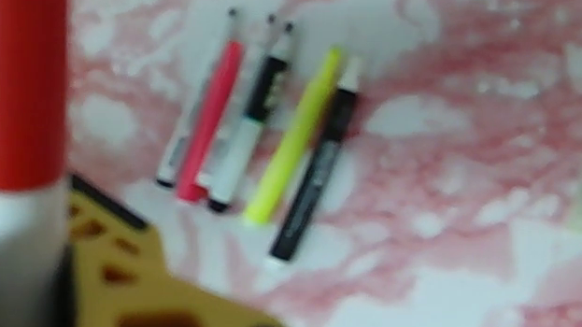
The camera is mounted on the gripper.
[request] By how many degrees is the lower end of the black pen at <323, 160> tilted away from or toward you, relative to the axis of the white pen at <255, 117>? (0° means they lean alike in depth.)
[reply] Away from me by 1°.
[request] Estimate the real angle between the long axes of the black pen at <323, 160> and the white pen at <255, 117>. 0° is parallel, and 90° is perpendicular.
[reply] 2°.
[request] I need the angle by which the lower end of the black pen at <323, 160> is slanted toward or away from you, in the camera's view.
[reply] Toward me by 3°.
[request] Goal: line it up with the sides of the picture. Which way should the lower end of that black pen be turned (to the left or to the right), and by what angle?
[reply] Turn it to the right by 21°.
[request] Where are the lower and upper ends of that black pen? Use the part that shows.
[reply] <280, 259> and <358, 58>
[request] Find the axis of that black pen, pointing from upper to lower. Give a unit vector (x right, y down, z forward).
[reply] [-0.36, 0.93, -0.02]
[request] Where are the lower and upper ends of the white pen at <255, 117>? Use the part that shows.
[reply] <213, 210> and <291, 21>
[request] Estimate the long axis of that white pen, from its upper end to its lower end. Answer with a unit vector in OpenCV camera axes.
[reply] [-0.38, 0.93, -0.04]
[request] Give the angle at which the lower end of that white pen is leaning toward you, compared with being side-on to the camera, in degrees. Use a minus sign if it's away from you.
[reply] 5
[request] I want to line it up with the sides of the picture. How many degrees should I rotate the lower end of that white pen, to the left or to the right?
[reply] Turn it to the right by 23°.
